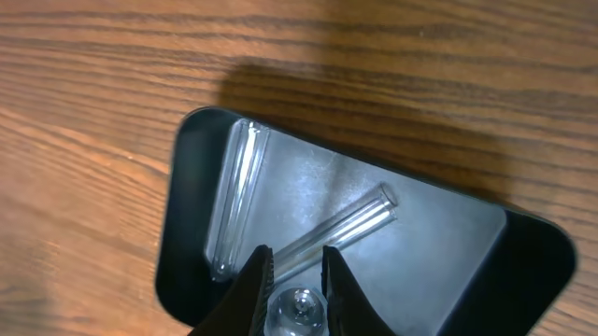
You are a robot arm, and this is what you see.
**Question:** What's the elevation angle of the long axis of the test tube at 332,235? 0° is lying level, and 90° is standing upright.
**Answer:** 2 degrees.

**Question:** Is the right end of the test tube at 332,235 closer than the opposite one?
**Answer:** Yes.

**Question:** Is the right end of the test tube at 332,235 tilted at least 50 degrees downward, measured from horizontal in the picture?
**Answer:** No.

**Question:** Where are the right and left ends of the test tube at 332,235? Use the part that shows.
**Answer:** 396,198 and 269,272

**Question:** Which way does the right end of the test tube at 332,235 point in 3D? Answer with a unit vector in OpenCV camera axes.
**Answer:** x=0.79, y=-0.54, z=-0.29

